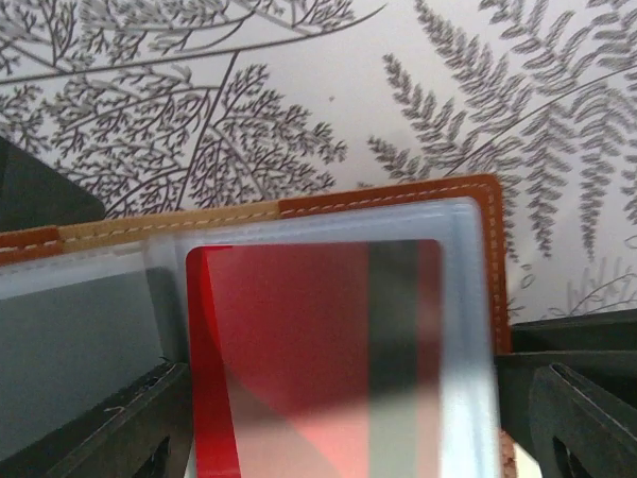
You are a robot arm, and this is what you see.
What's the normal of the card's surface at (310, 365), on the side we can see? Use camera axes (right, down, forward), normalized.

[0.20, 0.18, -0.96]

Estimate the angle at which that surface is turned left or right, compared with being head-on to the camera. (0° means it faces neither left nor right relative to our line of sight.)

Right by 12°

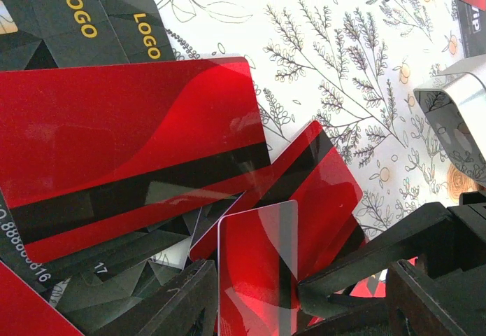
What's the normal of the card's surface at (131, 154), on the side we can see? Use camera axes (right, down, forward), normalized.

[0.46, 0.02, -0.89]

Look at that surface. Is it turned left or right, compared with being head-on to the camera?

Right

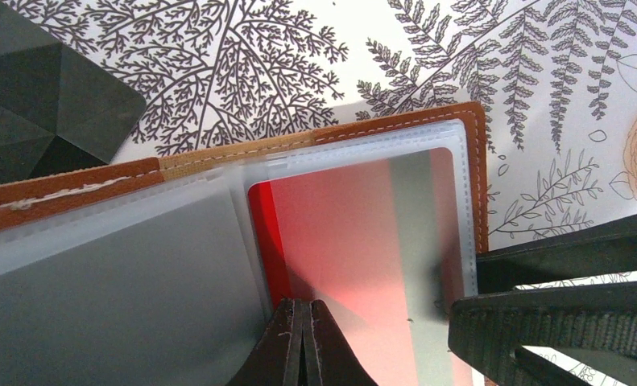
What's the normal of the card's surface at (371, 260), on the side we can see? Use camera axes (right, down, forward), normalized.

[0.16, 0.21, -0.96]

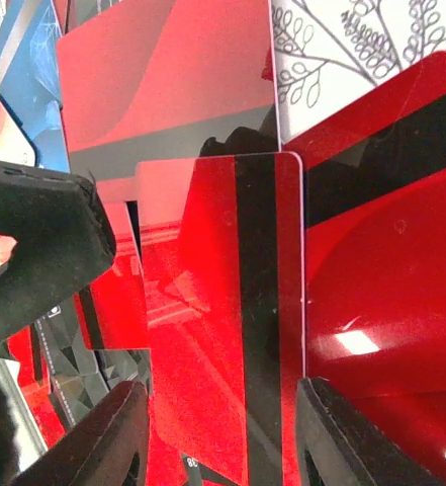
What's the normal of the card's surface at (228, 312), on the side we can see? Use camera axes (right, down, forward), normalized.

[-0.65, 0.16, -0.74]

